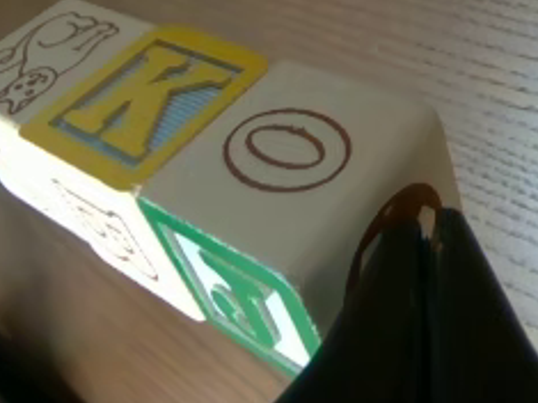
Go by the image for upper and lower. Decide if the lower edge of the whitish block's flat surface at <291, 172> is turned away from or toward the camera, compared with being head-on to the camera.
toward

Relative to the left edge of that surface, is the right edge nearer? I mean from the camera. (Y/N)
Y

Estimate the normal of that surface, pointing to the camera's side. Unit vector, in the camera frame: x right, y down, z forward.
x=-0.33, y=-0.56, z=-0.76

